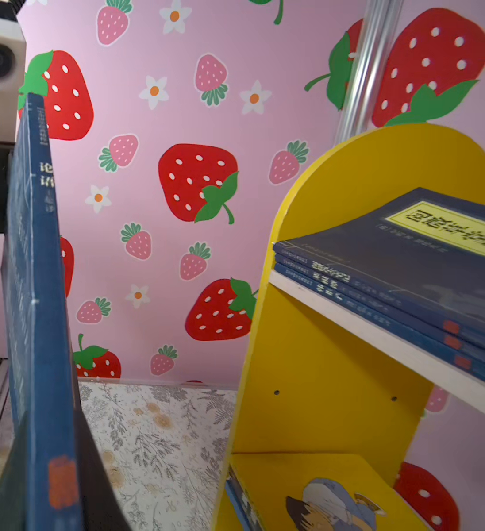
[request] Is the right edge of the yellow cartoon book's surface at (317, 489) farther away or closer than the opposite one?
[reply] farther away
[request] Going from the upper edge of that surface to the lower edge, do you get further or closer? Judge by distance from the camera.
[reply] closer
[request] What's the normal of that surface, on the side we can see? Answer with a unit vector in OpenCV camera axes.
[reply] [0.08, -0.93, -0.36]
